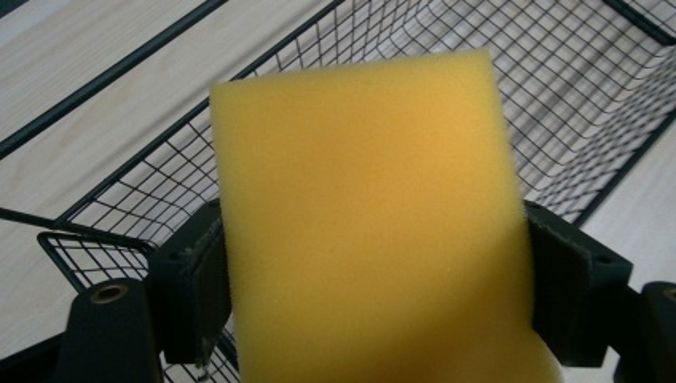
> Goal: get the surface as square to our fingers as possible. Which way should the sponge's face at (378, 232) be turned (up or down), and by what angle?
Turn it down by 23 degrees.
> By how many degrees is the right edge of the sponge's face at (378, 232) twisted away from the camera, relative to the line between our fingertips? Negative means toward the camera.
3
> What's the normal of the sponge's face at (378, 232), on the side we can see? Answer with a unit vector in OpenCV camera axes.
x=0.05, y=-0.09, z=-0.99
